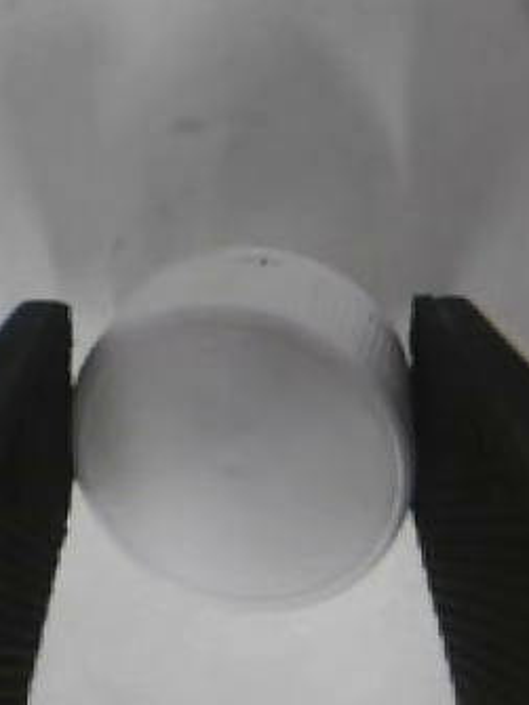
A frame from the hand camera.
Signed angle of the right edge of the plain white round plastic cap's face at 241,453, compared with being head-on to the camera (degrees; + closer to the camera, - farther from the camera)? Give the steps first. Normal (right, down, forward): [-0.17, 0.40, -0.90]
Result: 12
